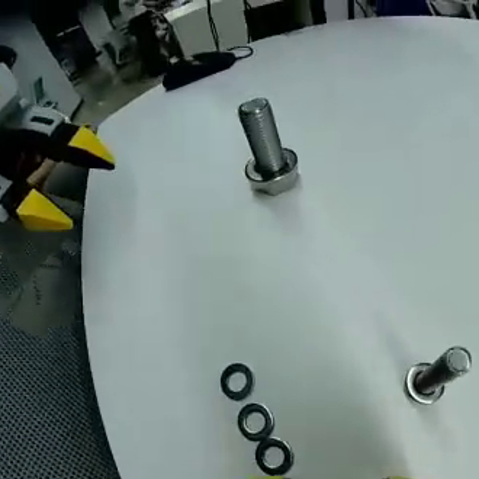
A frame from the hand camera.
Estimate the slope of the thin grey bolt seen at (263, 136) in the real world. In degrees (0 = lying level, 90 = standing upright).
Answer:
88°
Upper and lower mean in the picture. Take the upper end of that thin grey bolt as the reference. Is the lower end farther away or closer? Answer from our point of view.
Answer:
Farther away
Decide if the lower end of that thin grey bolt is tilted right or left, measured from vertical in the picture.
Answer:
Right
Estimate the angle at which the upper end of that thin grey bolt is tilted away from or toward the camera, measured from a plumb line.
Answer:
1° away
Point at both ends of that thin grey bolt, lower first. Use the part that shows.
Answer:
(274, 175) and (251, 99)
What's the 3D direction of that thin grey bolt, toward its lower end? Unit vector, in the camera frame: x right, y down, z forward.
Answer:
[0.33, 0.59, 0.73]
